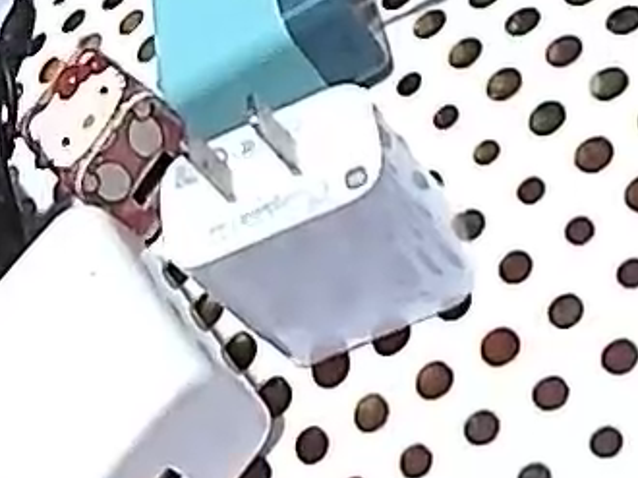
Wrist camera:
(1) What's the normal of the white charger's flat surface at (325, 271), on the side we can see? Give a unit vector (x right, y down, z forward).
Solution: [0.10, 0.76, -0.64]
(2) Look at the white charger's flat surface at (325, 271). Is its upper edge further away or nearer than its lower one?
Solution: nearer
